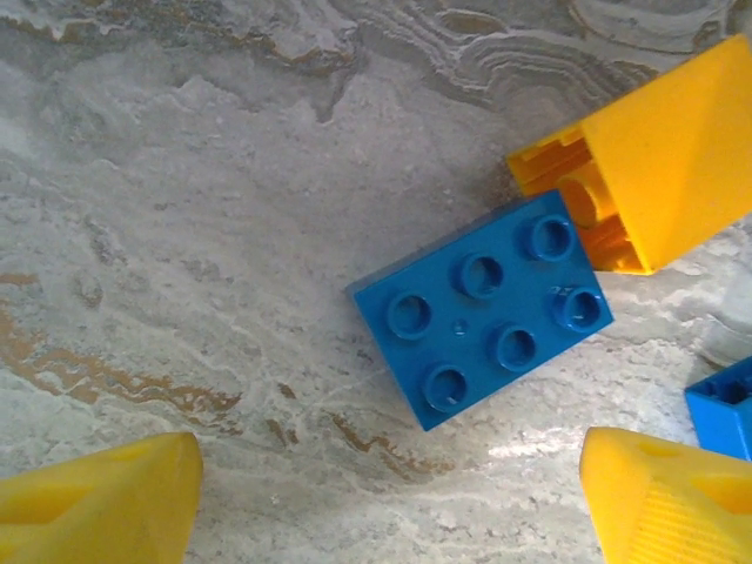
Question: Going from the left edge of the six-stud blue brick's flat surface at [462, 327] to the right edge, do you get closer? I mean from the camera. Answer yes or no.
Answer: no

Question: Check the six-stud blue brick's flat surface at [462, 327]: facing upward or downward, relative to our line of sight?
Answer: down

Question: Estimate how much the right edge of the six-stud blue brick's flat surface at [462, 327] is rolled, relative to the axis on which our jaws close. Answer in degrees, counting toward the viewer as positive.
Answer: -10

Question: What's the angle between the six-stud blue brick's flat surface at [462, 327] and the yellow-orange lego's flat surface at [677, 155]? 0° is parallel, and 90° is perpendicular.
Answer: 1°

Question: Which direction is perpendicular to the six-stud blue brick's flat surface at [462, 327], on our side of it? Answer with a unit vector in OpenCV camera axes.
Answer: x=0.15, y=0.07, z=-0.99

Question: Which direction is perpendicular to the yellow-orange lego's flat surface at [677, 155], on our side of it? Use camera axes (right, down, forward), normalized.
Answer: x=0.16, y=0.05, z=-0.99

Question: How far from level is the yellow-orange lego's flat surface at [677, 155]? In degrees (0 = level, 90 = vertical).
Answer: 0°

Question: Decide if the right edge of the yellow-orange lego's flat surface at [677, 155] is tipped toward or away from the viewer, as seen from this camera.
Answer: away

